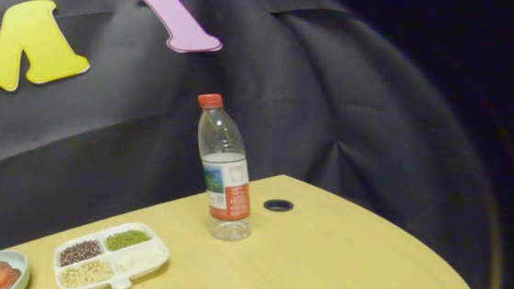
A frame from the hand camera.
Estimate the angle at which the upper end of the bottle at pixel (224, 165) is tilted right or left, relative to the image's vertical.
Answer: 9 degrees left.
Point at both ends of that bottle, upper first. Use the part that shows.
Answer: (207, 94) and (230, 239)
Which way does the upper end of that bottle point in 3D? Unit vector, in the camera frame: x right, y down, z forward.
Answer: [-0.08, -1.00, -0.03]
